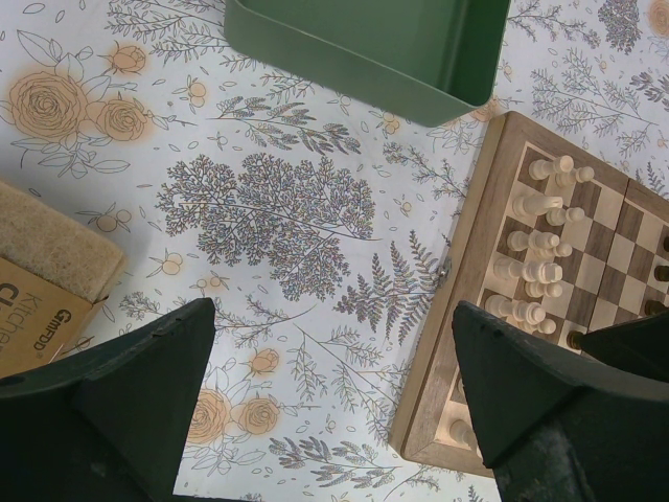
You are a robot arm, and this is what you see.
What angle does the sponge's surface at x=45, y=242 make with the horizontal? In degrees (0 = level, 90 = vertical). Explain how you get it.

Normal (right, down, forward): (0.33, 0.02, -0.95)
Up: (0.32, 0.01, -0.95)
Result: 1°

